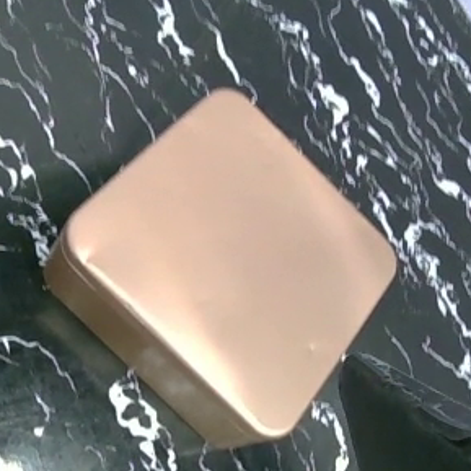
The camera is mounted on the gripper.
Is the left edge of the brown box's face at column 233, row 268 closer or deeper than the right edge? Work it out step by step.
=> Normal (right, down, forward): [0.46, -0.39, -0.80]
Result: Closer.
